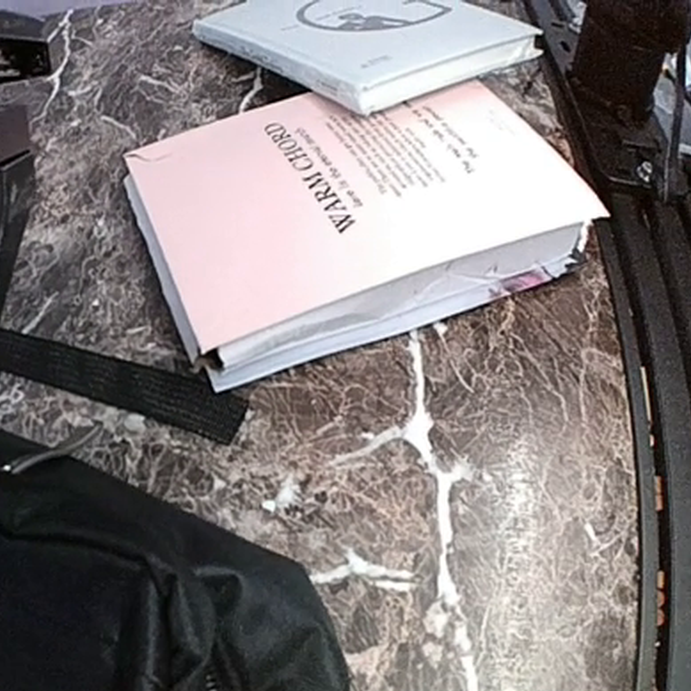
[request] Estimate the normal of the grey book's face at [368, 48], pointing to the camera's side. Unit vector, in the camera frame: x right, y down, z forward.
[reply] (-0.07, -0.67, -0.74)
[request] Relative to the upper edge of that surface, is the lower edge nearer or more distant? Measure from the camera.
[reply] nearer
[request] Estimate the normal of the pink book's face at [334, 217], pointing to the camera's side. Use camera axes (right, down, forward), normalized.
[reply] (-0.02, -0.56, -0.83)
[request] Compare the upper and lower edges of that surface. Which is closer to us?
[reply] lower
